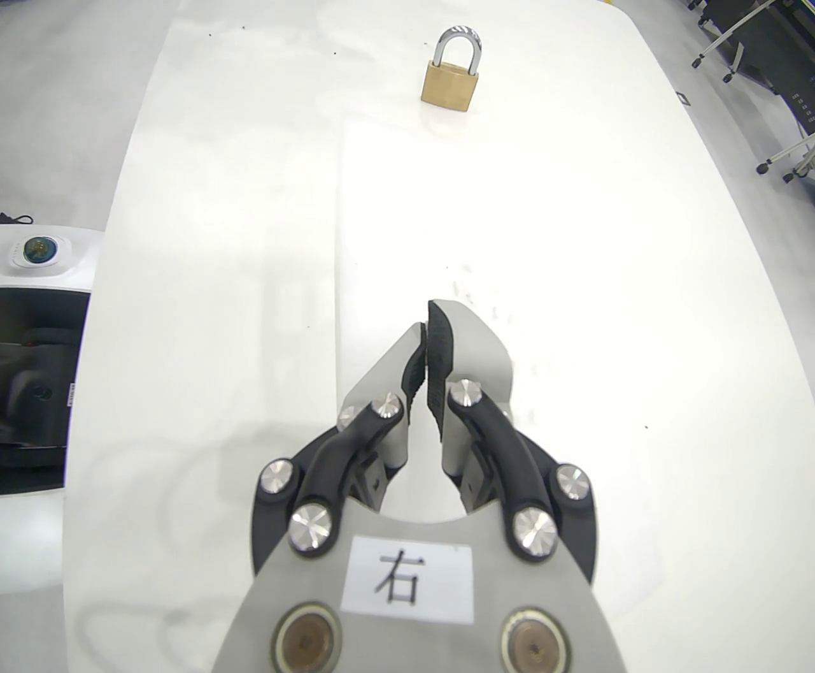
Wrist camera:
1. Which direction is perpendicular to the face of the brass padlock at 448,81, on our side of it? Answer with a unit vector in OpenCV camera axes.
[-0.08, 0.92, -0.39]
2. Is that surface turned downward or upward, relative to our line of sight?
downward
